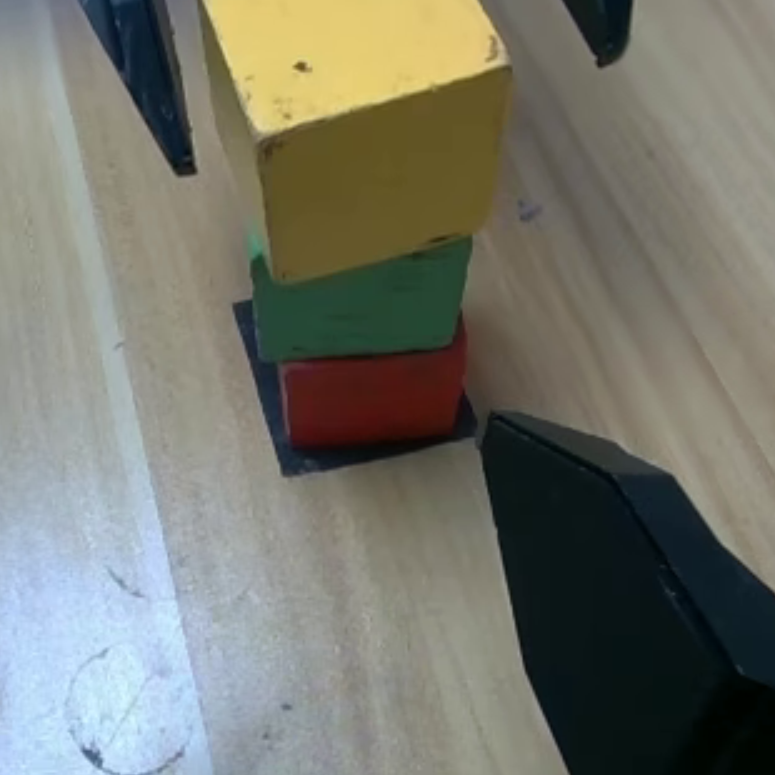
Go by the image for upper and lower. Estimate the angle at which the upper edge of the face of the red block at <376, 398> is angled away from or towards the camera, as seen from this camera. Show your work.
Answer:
Normal (right, down, forward): (0.15, 0.84, -0.53)
Result: 58° towards
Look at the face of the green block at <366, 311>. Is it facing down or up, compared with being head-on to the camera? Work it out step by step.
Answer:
Normal (right, down, forward): (0.12, 0.85, -0.52)
Result: down
